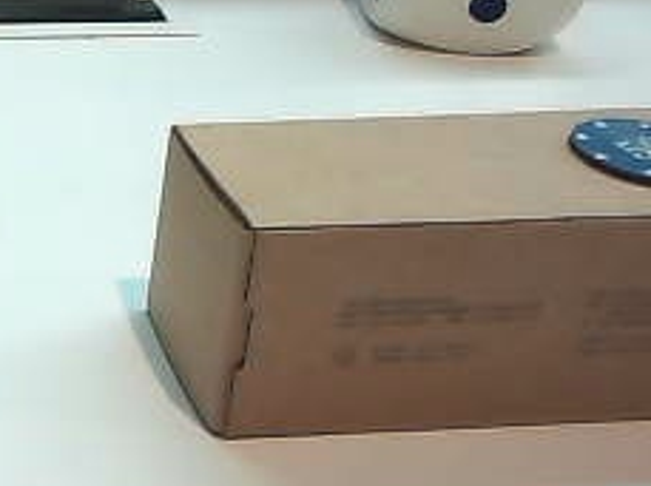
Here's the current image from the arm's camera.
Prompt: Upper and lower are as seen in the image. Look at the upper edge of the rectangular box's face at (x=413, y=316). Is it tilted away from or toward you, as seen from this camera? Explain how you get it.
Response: Normal (right, down, forward): (0.39, 0.48, -0.79)
Result: Toward.

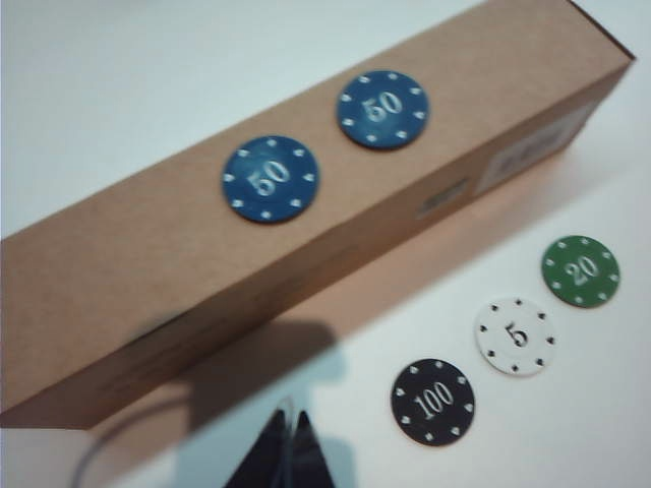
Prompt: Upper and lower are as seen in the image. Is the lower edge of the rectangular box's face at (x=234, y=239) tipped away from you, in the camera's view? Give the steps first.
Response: Normal (right, down, forward): (-0.03, -0.35, -0.94)
Result: No.

